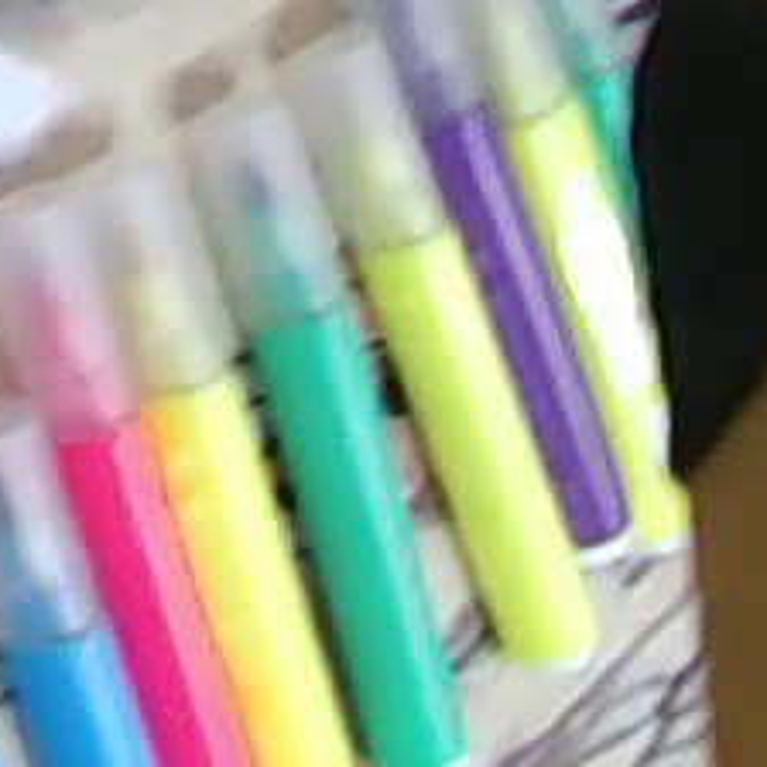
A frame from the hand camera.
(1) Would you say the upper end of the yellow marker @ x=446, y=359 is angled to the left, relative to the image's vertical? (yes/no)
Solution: yes
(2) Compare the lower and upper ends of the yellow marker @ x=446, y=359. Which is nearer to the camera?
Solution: the upper end
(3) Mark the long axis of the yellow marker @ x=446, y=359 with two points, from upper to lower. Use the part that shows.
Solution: x=322, y=38 and x=562, y=668
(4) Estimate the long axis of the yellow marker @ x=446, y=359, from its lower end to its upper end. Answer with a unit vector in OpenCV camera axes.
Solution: (-0.33, -0.83, -0.45)
